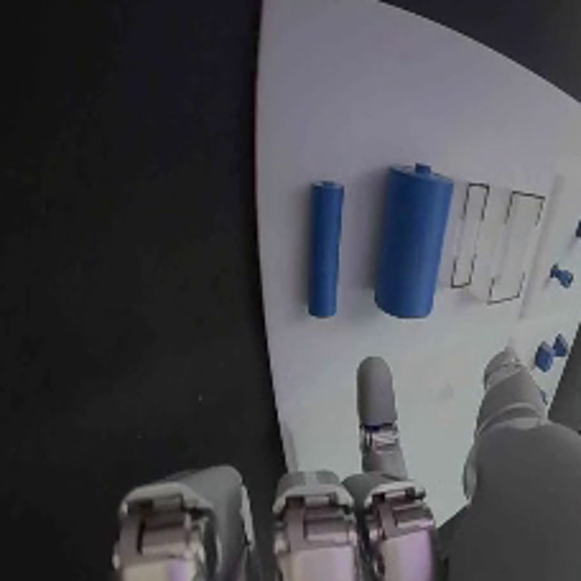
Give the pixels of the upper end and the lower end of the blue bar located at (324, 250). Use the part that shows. (329, 181) and (322, 317)
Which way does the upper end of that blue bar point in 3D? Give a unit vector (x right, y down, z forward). [-0.02, -0.91, -0.42]
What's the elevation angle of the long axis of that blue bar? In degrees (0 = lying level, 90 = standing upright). 2 deg.
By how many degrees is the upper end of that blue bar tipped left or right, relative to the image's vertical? Right by 3 deg.
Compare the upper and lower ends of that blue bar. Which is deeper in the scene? Lower.
